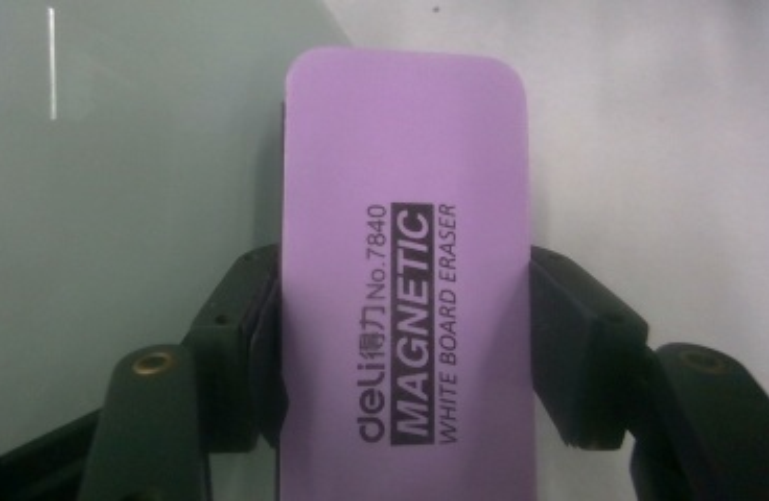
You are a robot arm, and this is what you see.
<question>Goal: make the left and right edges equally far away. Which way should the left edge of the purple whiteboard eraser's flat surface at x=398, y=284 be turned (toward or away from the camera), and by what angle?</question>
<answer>turn it 10° away from the camera</answer>
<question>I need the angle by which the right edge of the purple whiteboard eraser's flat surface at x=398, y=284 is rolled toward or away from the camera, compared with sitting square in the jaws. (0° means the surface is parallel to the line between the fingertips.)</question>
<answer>4° away</answer>
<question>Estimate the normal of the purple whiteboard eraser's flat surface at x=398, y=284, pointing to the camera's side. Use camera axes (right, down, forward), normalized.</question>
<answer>(0.14, -0.09, -0.99)</answer>
